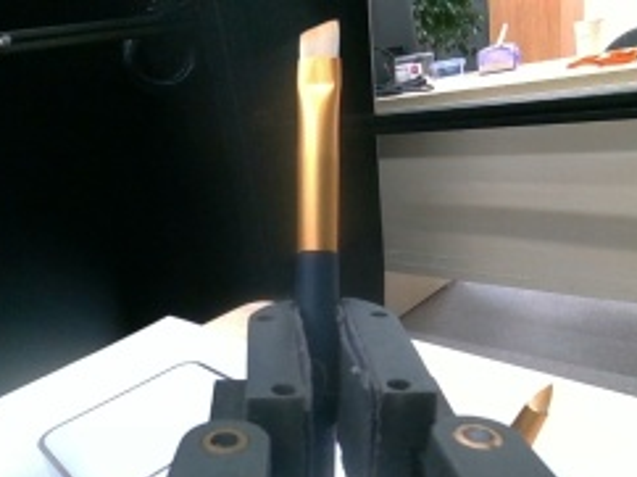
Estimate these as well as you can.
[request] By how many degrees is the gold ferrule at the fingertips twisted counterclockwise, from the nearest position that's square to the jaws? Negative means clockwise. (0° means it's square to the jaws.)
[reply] 0
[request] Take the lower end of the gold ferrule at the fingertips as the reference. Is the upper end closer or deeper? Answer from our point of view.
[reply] Deeper
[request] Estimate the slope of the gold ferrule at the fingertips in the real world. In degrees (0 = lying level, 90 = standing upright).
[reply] 65 degrees
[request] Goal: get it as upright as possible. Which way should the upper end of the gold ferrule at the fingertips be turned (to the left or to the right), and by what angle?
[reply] Turn it left by 8 degrees
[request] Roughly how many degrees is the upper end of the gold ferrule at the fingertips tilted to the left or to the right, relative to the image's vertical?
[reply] Right by 1 degree
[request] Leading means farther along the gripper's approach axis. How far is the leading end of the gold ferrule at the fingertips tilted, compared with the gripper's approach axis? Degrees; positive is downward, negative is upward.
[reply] -72
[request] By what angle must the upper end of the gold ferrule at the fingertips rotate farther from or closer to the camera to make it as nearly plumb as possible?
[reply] Turn it closer to the camera by 24 degrees
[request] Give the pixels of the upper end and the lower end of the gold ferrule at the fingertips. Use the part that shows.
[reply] [320, 58] and [318, 251]
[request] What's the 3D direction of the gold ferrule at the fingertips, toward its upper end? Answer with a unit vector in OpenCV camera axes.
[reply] (0.01, -0.99, 0.13)
